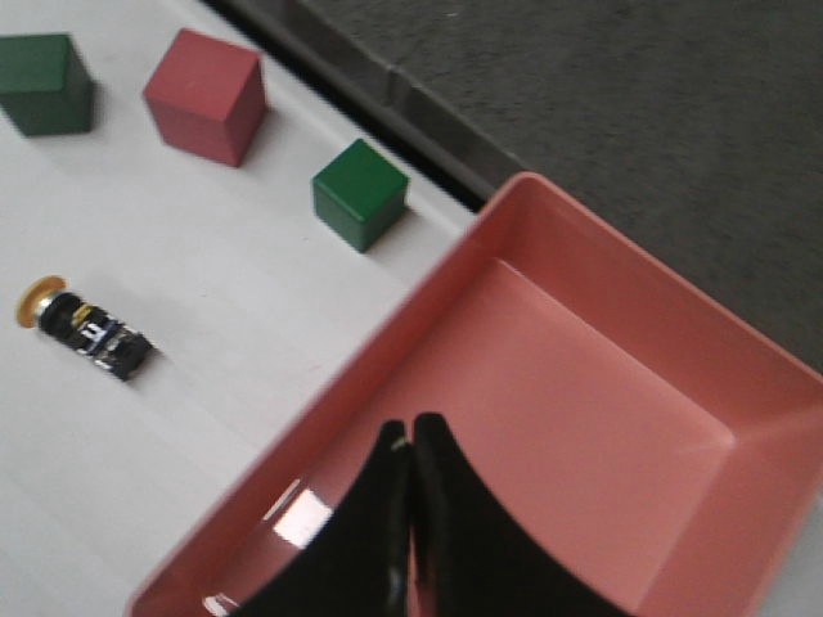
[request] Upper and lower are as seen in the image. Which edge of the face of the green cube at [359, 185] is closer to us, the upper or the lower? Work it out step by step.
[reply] Normal (right, down, forward): (0.08, -0.30, -0.95)
Result: the lower edge
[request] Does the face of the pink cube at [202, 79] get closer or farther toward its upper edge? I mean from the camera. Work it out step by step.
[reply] Normal (right, down, forward): (0.09, -0.29, -0.95)
Result: farther
